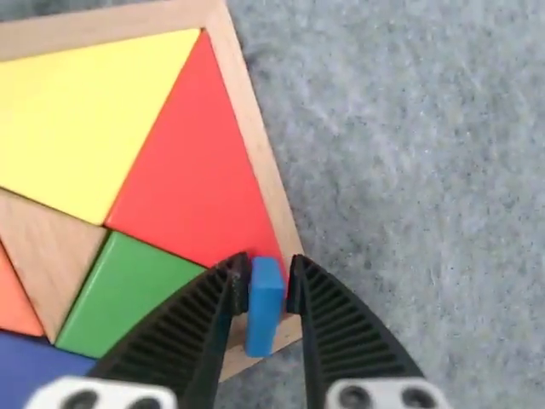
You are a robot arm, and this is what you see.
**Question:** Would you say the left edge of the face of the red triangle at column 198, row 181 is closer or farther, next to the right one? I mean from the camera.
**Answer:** closer

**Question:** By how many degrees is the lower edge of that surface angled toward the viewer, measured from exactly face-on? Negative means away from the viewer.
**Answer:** 3

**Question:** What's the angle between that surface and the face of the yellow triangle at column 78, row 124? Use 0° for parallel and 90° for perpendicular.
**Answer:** 2 degrees

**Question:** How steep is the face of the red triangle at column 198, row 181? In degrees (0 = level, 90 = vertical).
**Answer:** 3 degrees

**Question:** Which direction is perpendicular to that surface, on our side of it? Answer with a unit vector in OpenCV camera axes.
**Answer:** (0.43, 0.00, -0.90)

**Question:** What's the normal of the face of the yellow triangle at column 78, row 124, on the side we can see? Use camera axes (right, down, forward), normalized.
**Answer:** (0.42, -0.02, -0.91)

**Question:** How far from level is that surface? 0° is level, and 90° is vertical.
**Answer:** 3 degrees

